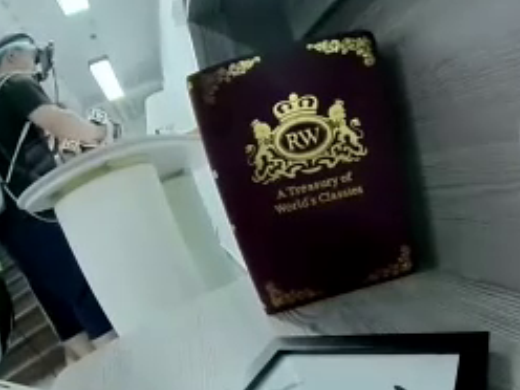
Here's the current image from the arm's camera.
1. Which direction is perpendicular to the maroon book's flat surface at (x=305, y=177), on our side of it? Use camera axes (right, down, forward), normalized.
x=-0.19, y=0.07, z=-0.98
